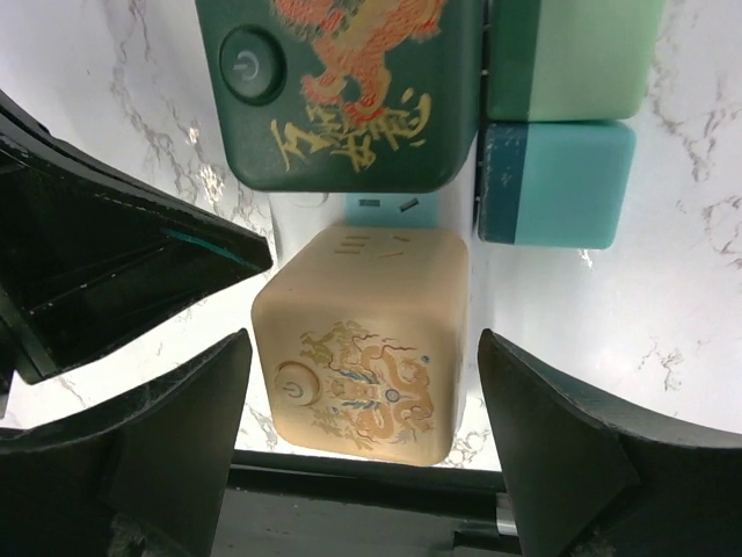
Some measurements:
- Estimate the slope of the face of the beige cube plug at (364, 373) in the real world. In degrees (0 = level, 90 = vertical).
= 3 degrees
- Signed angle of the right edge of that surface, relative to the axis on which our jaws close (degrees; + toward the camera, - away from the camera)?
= 15
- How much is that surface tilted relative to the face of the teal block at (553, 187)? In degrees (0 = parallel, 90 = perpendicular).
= 4 degrees
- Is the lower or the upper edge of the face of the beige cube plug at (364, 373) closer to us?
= the upper edge
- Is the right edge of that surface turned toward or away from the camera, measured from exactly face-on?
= toward the camera
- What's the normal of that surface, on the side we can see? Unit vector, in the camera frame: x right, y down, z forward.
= x=-0.25, y=0.39, z=-0.88
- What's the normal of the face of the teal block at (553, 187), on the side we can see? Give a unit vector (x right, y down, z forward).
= x=-0.19, y=0.44, z=-0.88
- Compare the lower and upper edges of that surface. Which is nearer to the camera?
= the upper edge
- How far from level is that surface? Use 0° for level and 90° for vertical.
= 5 degrees
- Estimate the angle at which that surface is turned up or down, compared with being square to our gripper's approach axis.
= up by 23 degrees
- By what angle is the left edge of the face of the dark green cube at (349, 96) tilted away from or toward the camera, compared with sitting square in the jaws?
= away from the camera by 14 degrees
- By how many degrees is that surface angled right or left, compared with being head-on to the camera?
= left by 16 degrees
